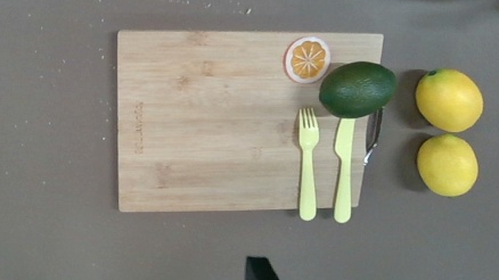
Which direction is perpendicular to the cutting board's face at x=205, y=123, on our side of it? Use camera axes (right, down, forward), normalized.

[0.26, 0.33, -0.91]

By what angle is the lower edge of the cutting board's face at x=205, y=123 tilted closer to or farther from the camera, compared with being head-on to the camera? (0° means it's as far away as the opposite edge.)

17° farther from the camera

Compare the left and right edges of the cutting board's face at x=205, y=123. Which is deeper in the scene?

the right edge

